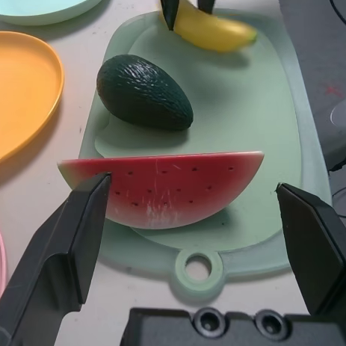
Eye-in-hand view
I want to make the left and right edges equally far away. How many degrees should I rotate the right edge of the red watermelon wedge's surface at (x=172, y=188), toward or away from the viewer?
turn it toward the viewer by 5 deg
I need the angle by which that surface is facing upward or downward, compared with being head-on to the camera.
down by 38 deg
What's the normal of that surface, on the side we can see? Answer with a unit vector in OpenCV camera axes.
x=0.08, y=0.58, z=-0.81
